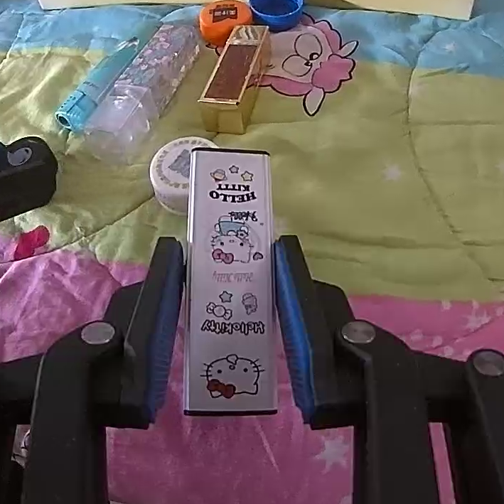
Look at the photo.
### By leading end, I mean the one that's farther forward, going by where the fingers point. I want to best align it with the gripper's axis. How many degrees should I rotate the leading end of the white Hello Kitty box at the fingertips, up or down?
turn it down by 43°

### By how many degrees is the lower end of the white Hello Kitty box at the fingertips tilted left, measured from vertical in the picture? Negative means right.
-1

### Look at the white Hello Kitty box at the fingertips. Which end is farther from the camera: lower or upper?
upper

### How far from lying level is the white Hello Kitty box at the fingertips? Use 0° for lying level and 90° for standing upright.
11°

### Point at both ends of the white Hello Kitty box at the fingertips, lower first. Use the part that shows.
(231, 417) and (227, 146)

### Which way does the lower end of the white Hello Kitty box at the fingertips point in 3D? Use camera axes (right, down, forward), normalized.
[0.03, 0.96, -0.29]

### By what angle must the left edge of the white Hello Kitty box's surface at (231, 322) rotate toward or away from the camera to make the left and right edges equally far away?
turn it away from the camera by 2°

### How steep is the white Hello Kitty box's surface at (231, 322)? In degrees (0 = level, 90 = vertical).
13°

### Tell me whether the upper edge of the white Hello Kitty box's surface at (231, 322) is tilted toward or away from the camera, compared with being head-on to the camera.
away

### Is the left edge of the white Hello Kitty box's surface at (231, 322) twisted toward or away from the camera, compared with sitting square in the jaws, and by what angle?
toward by 2°

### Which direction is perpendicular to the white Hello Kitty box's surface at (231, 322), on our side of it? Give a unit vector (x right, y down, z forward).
[0.08, -0.31, -0.95]

